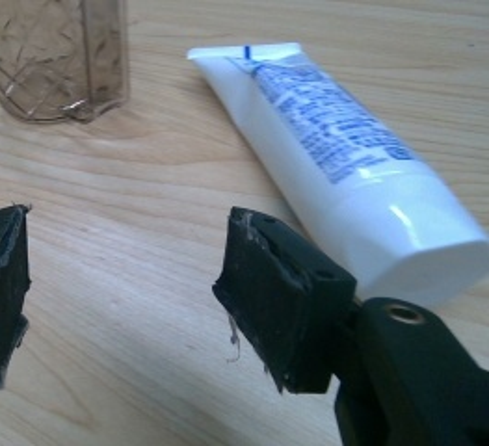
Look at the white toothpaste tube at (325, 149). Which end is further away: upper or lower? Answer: upper
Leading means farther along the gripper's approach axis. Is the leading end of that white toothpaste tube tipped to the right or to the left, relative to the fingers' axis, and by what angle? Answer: left by 8 degrees
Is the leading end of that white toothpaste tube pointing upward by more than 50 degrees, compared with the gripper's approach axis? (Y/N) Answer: N
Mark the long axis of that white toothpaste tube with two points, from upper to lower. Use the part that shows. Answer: (214, 26) and (456, 294)
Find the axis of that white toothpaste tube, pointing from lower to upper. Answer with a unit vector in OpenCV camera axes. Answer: [-0.36, -0.71, 0.60]
